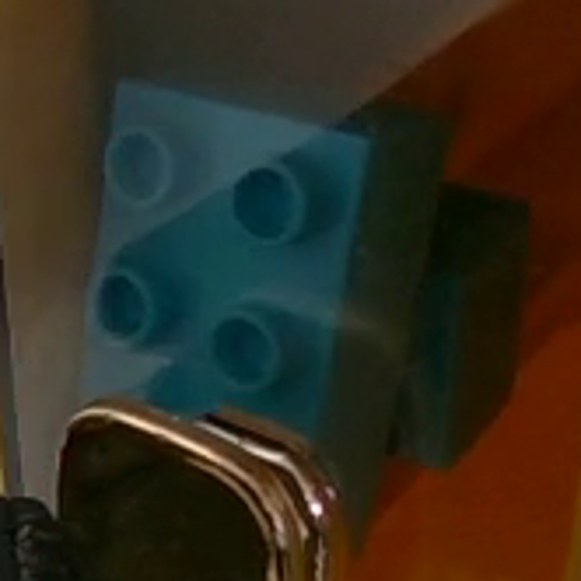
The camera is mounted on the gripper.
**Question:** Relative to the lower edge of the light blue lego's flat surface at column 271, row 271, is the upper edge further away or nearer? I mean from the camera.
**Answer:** nearer

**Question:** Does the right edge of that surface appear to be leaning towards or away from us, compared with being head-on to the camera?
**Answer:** towards us

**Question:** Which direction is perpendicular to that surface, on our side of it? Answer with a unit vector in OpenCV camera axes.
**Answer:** x=-0.52, y=0.38, z=-0.77

